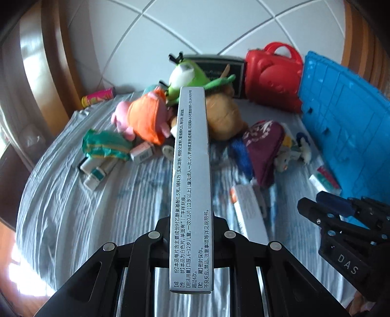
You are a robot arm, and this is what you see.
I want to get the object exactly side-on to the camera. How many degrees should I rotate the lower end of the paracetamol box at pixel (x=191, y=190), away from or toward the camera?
Turn it 24 degrees away from the camera
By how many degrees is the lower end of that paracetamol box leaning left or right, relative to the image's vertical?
0 degrees
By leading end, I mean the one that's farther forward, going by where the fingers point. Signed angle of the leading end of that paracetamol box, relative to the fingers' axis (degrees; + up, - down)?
51
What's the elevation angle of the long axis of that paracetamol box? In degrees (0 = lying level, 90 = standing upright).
16 degrees
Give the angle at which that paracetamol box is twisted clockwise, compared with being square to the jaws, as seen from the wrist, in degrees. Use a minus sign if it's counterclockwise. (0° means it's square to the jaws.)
0
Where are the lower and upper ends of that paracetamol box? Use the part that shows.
(x=192, y=293) and (x=191, y=87)
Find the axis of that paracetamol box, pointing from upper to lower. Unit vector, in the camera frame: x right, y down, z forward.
(0.01, 0.89, -0.45)
